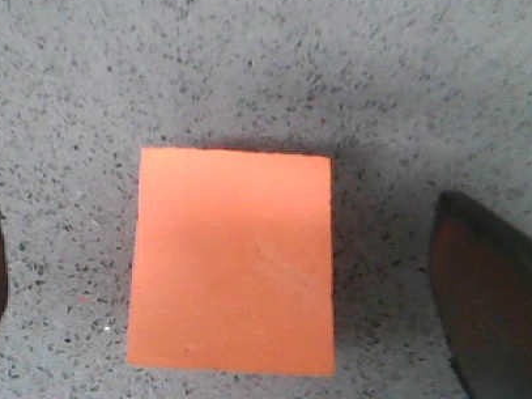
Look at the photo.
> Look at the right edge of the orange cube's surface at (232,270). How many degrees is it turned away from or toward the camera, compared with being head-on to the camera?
Away by 5 degrees.
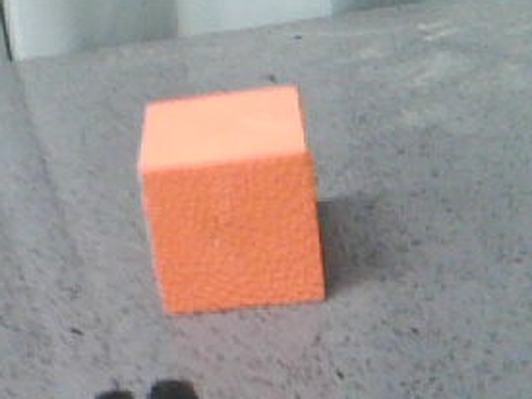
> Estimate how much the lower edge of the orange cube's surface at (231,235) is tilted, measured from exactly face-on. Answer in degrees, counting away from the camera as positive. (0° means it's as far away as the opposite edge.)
30
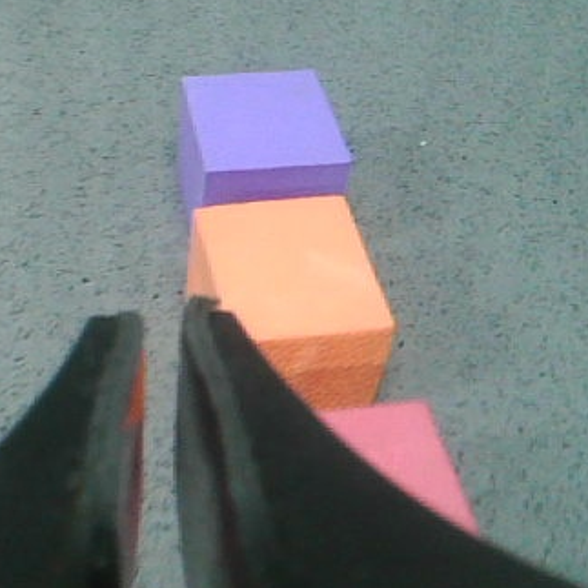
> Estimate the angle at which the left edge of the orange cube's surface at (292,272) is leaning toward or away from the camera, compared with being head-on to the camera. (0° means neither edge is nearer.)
Toward by 9 degrees.
